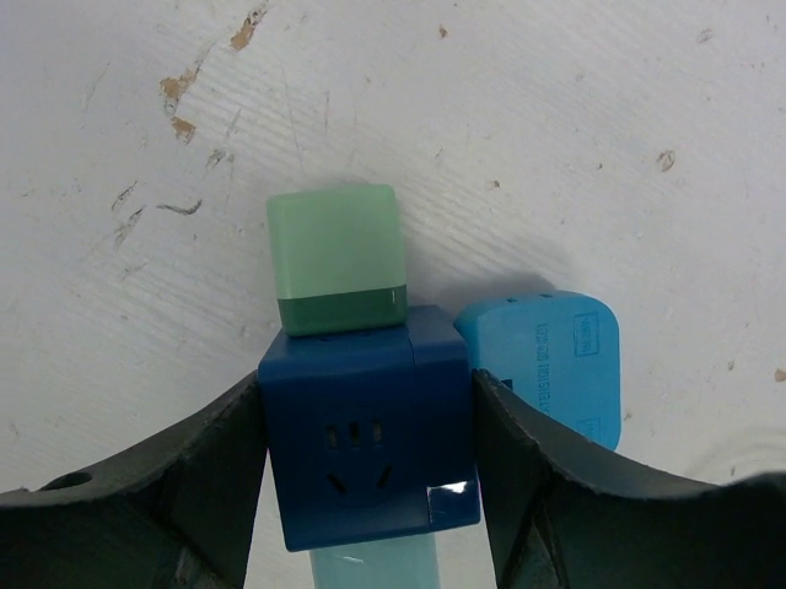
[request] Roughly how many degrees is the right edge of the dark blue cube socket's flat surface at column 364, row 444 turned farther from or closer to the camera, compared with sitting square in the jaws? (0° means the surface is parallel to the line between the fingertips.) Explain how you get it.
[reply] Normal (right, down, forward): (0.04, 0.18, -0.98)
Line between the fingertips: (1.00, 0.00, 0.00)
Result: 2° farther
